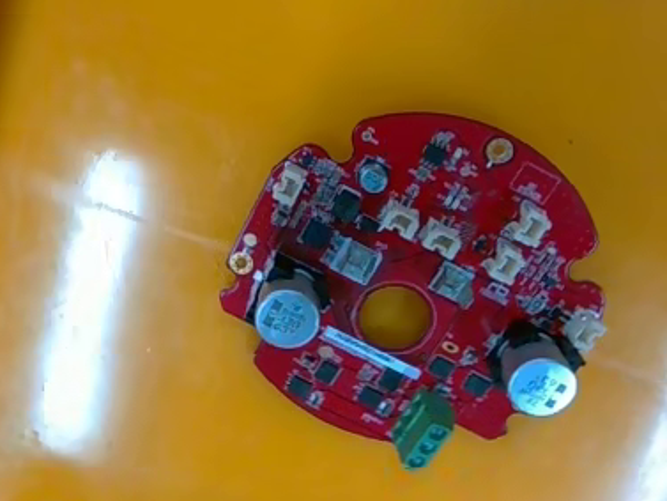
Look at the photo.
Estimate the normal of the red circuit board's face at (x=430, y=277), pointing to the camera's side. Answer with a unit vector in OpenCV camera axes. (-0.01, 0.36, -0.93)
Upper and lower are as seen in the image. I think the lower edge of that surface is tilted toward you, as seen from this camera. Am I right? No.
